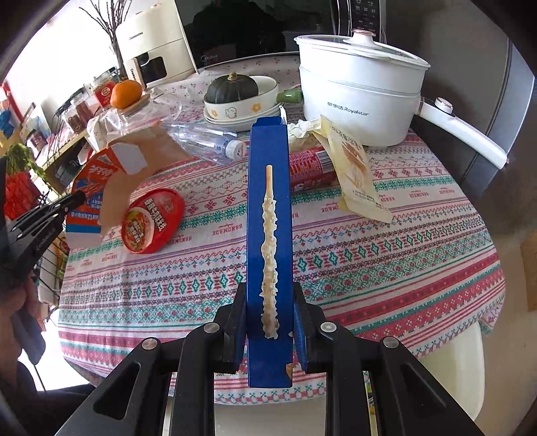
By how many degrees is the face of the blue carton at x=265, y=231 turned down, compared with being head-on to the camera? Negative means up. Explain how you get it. Normal (right, down, forward): [-0.05, -0.29, -0.96]
Result: -13
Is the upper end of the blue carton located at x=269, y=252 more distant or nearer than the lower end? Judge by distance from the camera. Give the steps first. Ends: upper x=269, y=116; lower x=269, y=387
Axis, lower to upper (right, down, forward): [0.00, -0.96, 0.28]
Result: More distant
